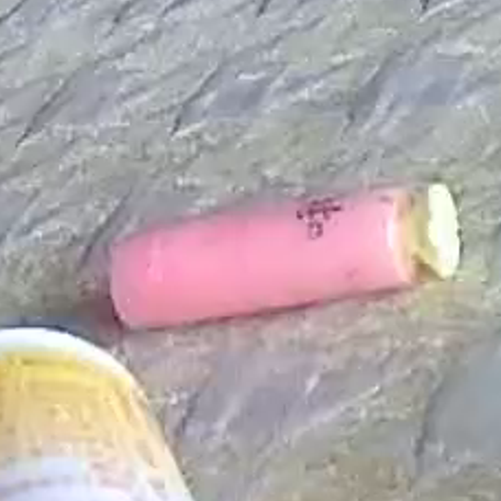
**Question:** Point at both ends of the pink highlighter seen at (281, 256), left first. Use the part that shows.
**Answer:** (107, 288) and (457, 227)

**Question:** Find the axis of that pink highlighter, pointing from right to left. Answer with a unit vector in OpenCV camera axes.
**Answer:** (-0.92, 0.14, 0.35)

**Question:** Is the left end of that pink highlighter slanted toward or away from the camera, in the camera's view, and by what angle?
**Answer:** away by 20°

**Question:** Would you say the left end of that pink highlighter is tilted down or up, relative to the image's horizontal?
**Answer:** down

